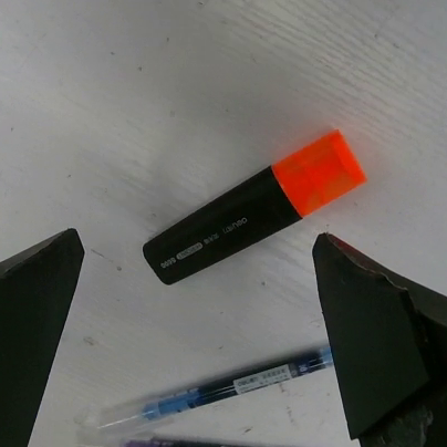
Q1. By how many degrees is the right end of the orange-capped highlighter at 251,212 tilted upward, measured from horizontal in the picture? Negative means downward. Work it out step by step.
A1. Ends: right 353,154; left 151,268
Result: 30

